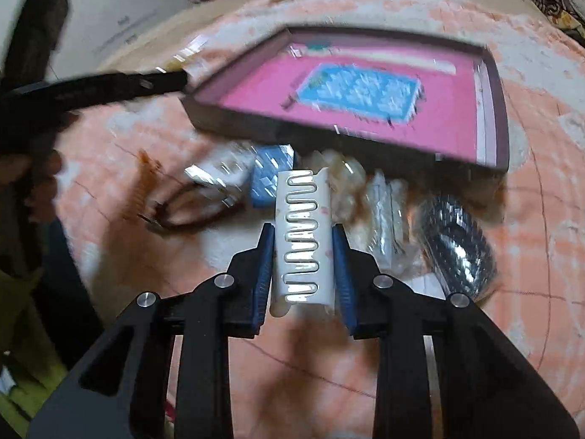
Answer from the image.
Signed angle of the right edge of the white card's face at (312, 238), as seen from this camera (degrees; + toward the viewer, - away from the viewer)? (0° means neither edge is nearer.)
3
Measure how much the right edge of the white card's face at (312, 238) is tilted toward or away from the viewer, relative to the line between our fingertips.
Toward by 5 degrees
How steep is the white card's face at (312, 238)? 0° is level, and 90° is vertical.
10 degrees
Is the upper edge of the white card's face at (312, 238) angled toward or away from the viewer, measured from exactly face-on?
Away
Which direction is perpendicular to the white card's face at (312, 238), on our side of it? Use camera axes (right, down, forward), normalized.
(-0.11, -0.38, -0.92)
